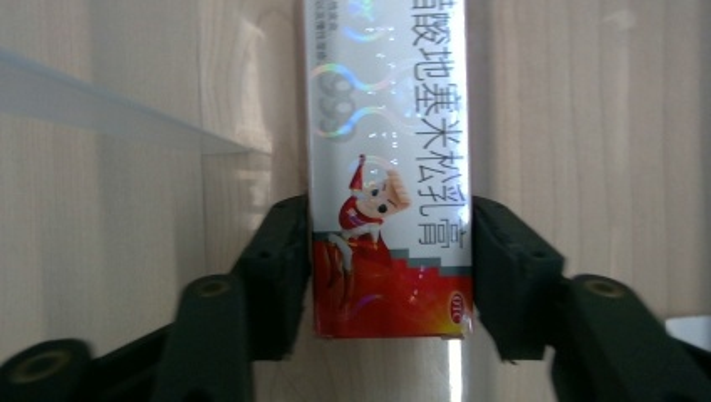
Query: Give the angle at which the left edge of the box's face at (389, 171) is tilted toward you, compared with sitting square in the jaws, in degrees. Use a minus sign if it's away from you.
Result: -3
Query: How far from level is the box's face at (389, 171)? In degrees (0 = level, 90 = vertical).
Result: 2°.
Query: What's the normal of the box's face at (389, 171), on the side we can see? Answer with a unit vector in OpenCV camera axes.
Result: [-0.04, 0.06, -1.00]
